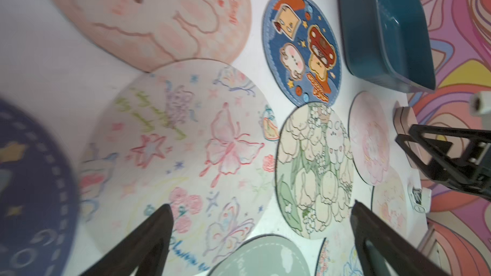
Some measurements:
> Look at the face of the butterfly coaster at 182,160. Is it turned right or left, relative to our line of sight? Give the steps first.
Normal (right, down, forward): x=0.52, y=-0.02, z=-0.85
Result: right
